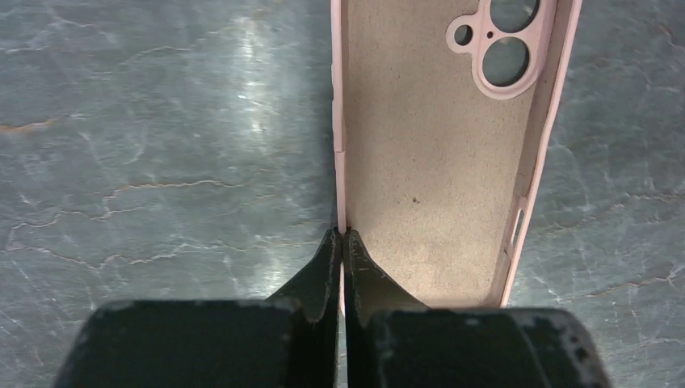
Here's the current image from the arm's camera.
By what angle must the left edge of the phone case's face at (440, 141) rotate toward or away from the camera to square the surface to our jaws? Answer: turn it 1 degree away from the camera
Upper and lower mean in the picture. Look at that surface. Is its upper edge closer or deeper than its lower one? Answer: closer
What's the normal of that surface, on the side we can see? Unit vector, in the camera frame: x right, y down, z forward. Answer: (0.01, 0.43, -0.90)
